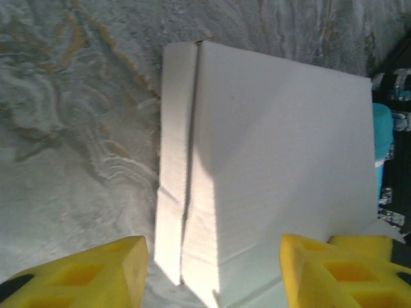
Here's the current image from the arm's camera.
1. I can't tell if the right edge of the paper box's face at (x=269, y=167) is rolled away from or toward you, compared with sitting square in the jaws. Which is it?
away from me
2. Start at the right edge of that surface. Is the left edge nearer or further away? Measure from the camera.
nearer
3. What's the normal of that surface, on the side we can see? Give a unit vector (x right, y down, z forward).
[0.60, 0.05, -0.80]
